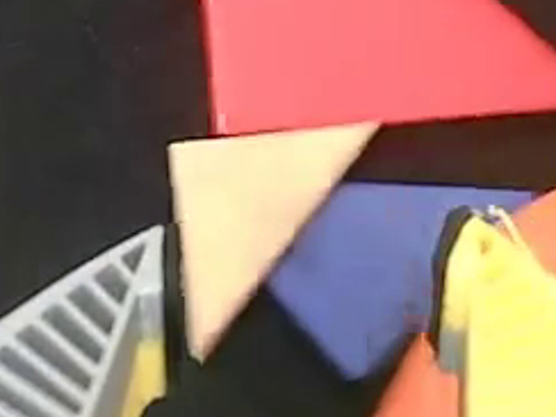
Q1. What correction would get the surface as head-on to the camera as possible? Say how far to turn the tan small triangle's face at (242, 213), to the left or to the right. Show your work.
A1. Normal (right, down, forward): [0.17, 0.10, -0.98]
Result: turn it left by 8°

